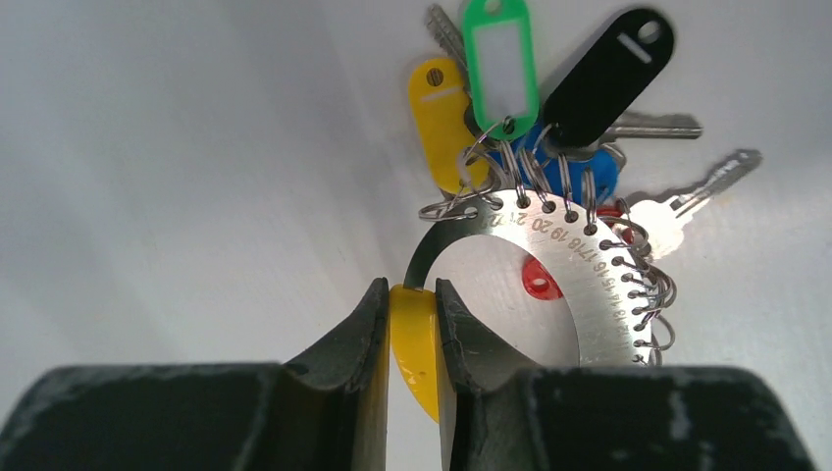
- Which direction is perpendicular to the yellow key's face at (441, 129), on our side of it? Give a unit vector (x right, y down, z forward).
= (-0.18, 0.36, -0.92)
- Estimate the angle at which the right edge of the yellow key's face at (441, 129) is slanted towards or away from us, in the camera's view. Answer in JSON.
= {"direction": "towards", "degrees": 7}
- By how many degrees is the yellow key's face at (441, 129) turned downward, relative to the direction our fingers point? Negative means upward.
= -29
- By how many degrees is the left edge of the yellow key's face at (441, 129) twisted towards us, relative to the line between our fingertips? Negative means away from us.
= -10
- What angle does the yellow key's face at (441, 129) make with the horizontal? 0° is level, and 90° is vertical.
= 3 degrees
